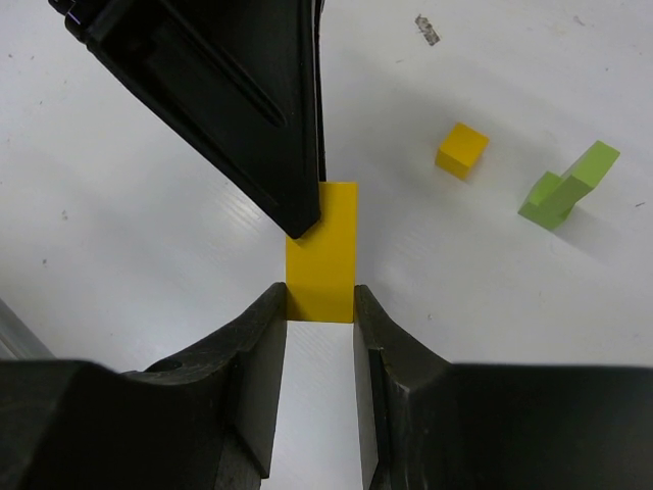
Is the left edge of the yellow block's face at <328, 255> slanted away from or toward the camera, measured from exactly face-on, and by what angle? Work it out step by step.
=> Normal (right, down, forward): x=-0.11, y=-0.01, z=-0.99
Result: 6 degrees away.
